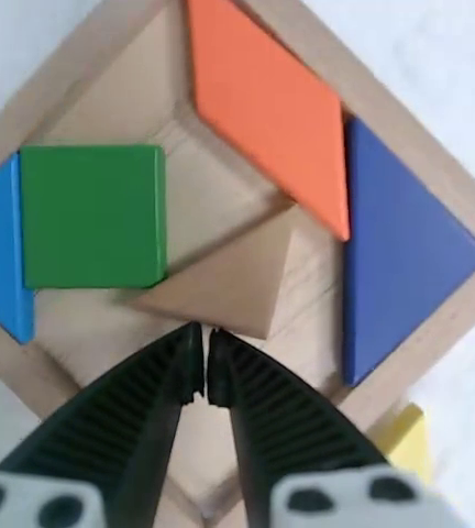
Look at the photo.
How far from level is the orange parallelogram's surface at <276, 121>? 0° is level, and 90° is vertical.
2 degrees
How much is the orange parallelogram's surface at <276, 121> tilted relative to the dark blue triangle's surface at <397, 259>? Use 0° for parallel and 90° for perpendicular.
1 degree
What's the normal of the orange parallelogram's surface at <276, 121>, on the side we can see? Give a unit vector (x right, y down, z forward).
[0.02, 0.07, -1.00]
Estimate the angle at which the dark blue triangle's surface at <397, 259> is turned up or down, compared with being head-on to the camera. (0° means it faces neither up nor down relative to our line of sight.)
3 degrees down
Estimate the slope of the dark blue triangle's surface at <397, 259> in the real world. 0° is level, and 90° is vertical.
3 degrees
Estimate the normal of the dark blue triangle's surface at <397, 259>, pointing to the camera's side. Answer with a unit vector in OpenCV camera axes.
[0.03, 0.06, -1.00]
